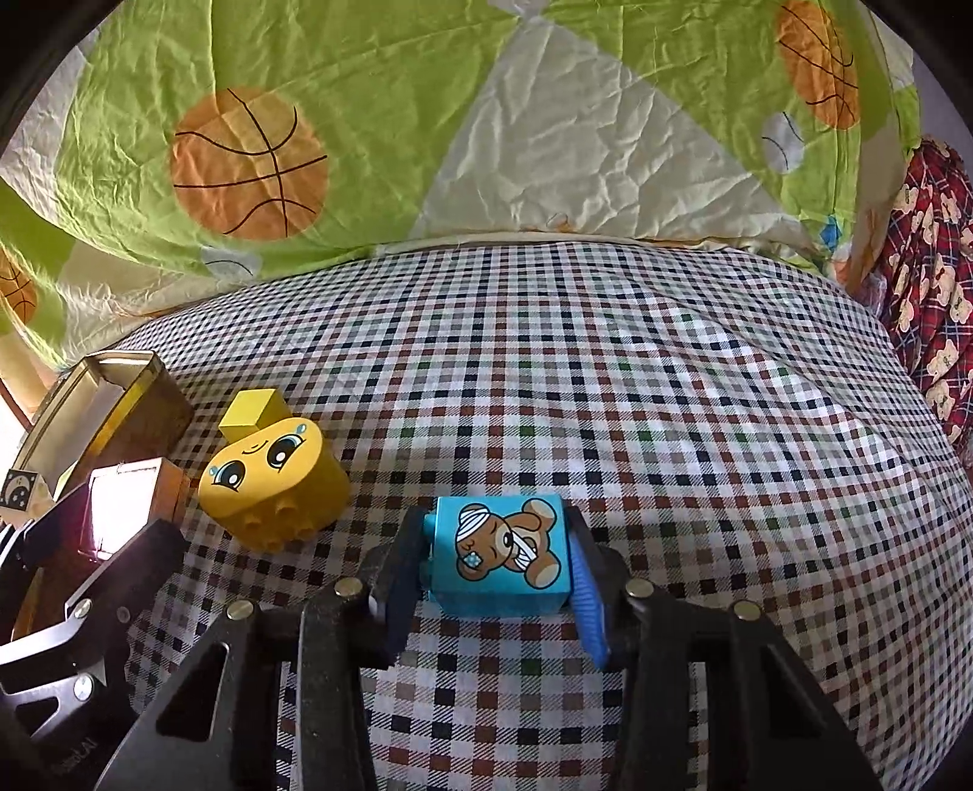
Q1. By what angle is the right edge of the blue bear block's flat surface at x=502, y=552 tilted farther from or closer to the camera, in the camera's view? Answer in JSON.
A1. {"direction": "closer", "degrees": 1}

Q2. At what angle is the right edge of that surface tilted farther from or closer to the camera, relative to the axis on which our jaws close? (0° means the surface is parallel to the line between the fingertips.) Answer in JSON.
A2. {"direction": "closer", "degrees": 3}

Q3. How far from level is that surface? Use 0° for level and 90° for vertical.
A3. 3°

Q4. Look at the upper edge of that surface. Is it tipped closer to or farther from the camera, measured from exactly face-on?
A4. Farther

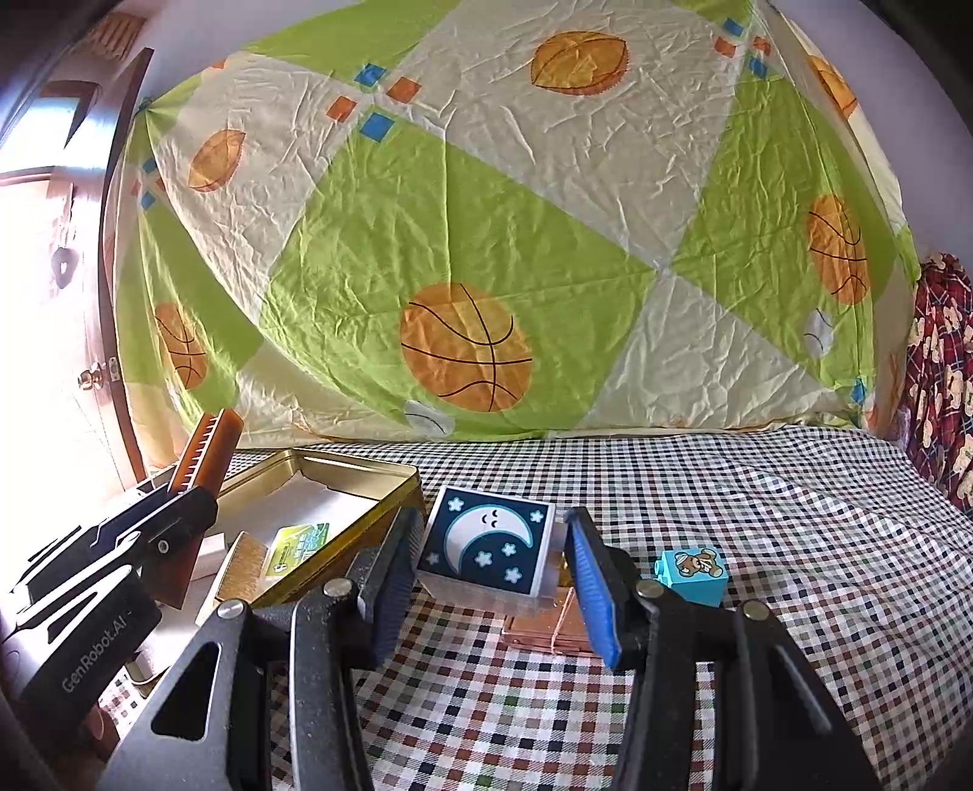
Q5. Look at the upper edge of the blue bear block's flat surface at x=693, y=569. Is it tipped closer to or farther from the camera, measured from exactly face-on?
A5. Farther

